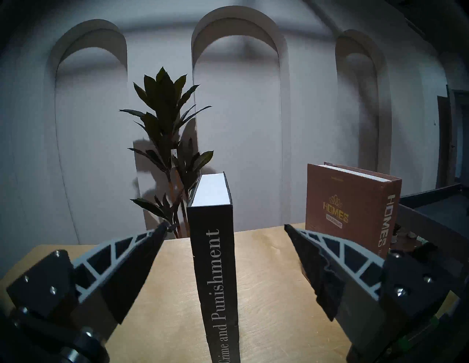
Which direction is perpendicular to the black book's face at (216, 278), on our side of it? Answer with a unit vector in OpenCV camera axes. (0.10, 0.22, -0.97)
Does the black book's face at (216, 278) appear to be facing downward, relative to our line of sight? yes
